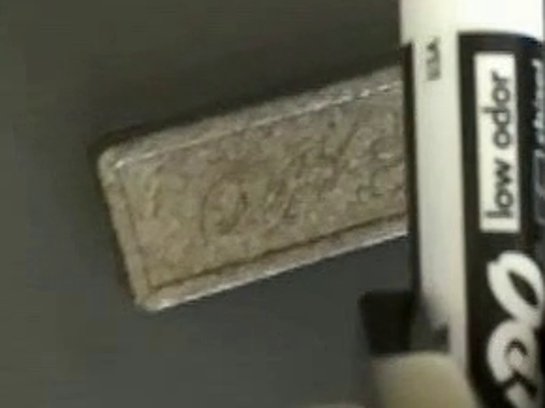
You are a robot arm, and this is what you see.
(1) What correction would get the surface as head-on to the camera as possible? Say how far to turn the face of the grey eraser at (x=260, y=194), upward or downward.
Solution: turn it upward by 10°
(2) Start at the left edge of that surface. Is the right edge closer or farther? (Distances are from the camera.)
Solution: farther
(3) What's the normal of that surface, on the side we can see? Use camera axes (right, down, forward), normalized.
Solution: (0.21, 0.17, -0.96)
